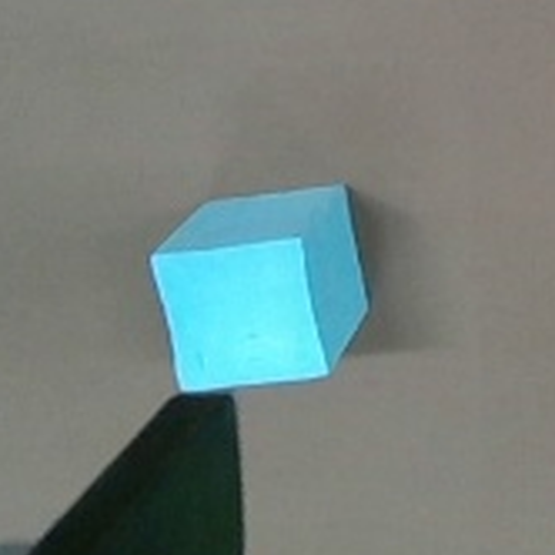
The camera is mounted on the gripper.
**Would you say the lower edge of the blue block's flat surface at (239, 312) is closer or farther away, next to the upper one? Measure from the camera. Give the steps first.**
Normal (right, down, forward): x=-0.32, y=0.36, z=-0.88
Result: Farther away

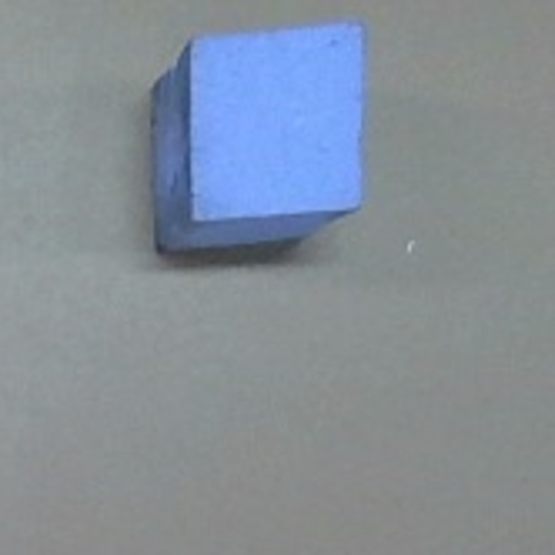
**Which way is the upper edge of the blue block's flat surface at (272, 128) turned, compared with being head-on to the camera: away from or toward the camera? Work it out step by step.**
Normal (right, down, forward): x=0.22, y=-0.13, z=-0.97
Result: Away

